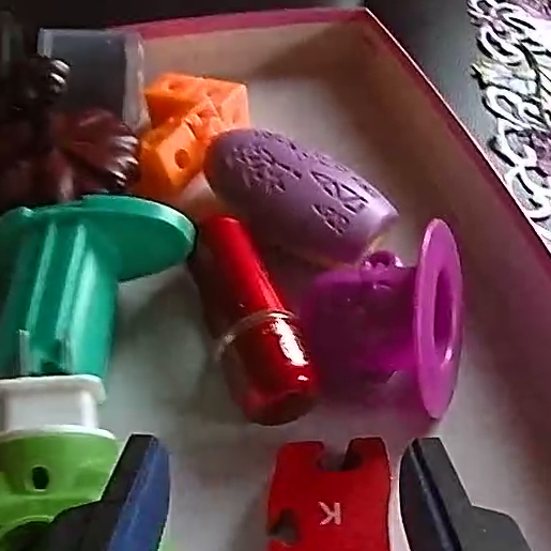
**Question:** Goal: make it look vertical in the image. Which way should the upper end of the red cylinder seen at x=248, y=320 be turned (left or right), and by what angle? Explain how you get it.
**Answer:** Ends: upper x=211, y=217; lower x=287, y=422
Result: Turn it right by 21 deg

